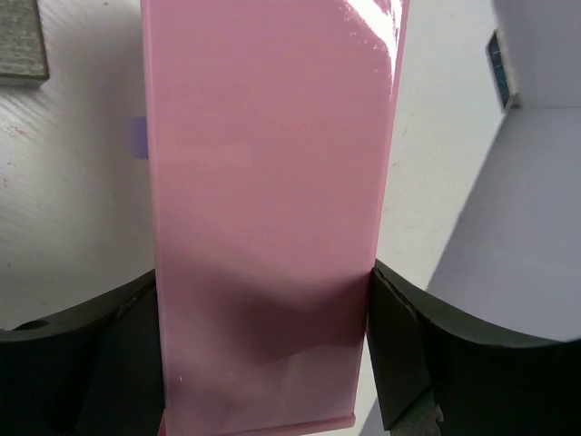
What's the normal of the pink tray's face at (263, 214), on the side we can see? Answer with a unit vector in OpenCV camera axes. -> (0.22, 0.30, -0.93)
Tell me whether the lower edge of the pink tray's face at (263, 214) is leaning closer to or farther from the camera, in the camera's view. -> Farther
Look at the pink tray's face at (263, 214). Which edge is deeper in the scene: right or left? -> Right
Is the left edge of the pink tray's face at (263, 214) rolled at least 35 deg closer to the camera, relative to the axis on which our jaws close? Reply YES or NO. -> NO
